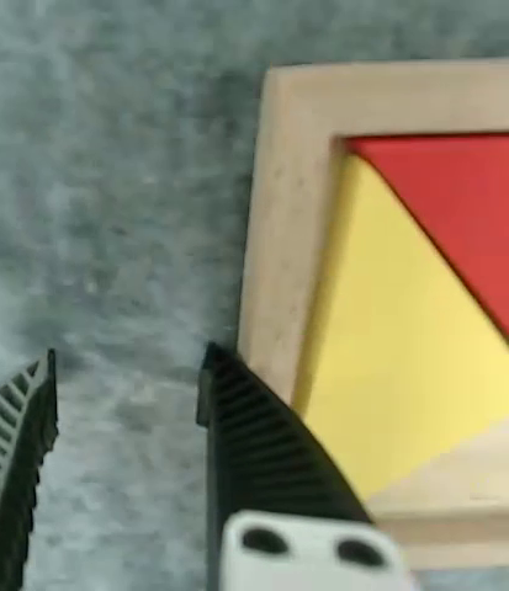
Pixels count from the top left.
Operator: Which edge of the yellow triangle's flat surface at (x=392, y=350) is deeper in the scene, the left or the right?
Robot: The right edge
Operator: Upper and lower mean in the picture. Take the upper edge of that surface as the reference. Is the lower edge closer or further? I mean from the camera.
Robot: Further
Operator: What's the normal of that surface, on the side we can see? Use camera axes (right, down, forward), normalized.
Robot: x=0.24, y=0.48, z=-0.84
